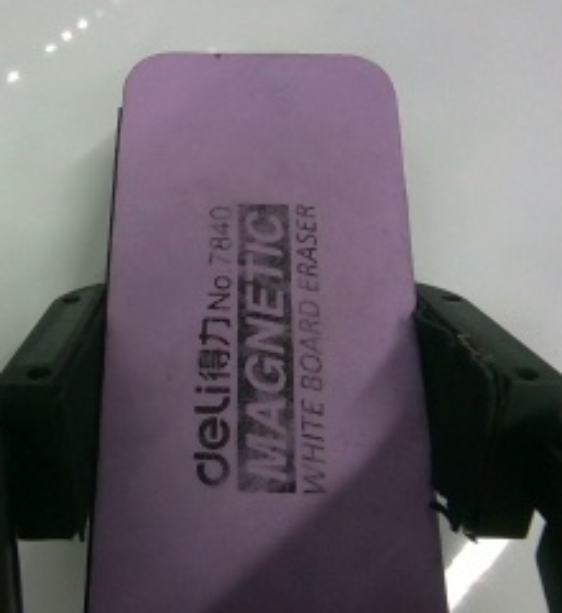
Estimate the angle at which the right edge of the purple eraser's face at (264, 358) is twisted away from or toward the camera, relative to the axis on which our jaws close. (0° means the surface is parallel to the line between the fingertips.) 1° away from the camera
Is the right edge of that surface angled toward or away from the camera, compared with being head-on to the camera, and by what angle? 7° away from the camera
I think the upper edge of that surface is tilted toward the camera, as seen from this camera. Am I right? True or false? false
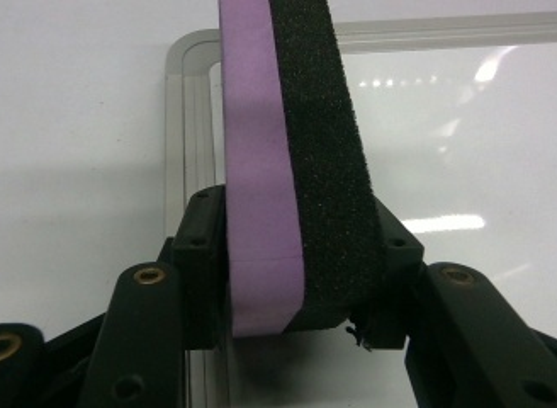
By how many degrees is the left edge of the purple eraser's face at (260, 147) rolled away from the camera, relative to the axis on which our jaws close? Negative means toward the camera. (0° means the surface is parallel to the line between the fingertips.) 2
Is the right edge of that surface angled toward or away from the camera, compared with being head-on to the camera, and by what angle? 0°
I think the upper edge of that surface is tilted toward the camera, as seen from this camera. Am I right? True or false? false
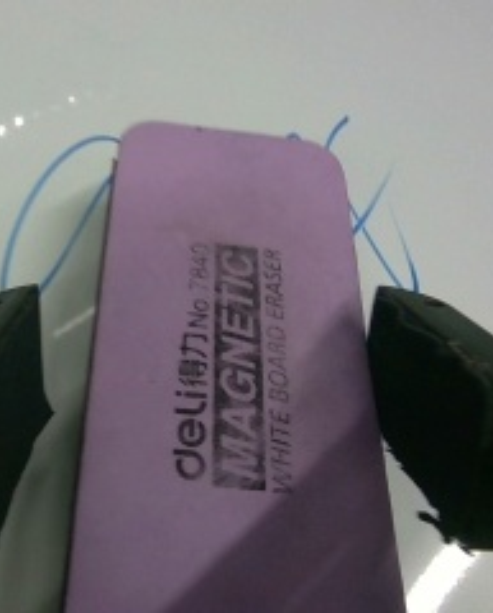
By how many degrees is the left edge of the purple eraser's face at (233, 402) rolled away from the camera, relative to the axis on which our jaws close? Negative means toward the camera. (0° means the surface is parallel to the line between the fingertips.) -5
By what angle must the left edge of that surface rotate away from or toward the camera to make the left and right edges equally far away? turn it 14° away from the camera
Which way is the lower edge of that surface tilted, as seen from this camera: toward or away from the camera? toward the camera
